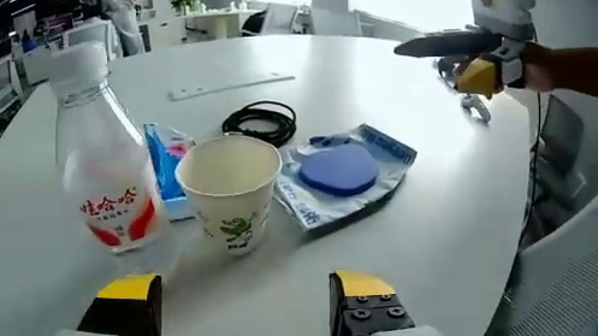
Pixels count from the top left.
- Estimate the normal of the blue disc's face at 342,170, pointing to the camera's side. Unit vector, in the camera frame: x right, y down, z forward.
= (0.13, -0.78, -0.61)
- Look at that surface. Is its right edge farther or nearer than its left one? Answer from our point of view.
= Farther
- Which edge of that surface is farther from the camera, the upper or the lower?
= The upper edge
